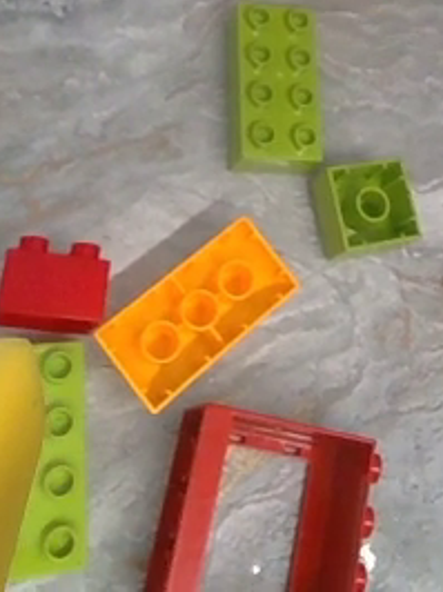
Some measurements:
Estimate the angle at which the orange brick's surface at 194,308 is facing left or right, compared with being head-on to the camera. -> 14 deg right
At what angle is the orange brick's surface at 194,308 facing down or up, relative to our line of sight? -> 6 deg up
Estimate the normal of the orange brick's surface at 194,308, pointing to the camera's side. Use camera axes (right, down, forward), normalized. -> x=0.26, y=-0.12, z=-0.96
